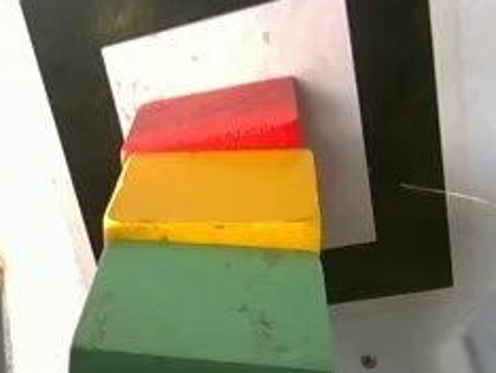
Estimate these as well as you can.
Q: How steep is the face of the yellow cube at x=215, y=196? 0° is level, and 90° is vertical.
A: 87°
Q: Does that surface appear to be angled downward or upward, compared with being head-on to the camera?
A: upward
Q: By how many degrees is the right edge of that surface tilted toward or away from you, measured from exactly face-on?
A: 5° toward me
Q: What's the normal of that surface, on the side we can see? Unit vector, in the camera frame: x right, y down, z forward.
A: [-0.02, -0.91, -0.40]
